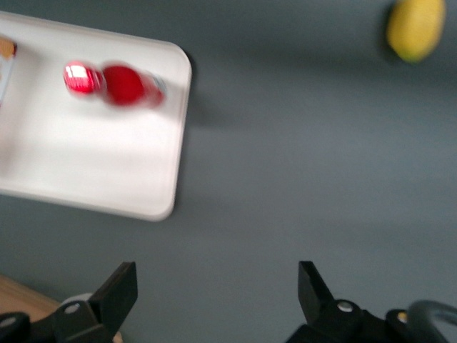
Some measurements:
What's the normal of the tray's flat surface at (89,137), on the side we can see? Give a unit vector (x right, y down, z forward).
(-0.03, 0.19, -0.98)

